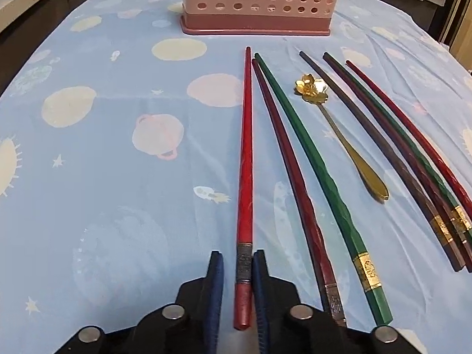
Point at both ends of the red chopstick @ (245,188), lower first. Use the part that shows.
(241,330) and (248,47)
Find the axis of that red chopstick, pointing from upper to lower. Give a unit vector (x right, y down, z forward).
x=-0.04, y=0.80, z=-0.60
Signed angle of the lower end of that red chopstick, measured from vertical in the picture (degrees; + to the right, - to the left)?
-1
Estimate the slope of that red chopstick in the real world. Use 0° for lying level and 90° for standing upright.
0°
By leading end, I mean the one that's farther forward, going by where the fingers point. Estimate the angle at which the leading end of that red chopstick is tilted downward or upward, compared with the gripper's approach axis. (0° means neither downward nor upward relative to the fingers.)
upward by 40°
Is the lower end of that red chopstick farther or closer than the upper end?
closer
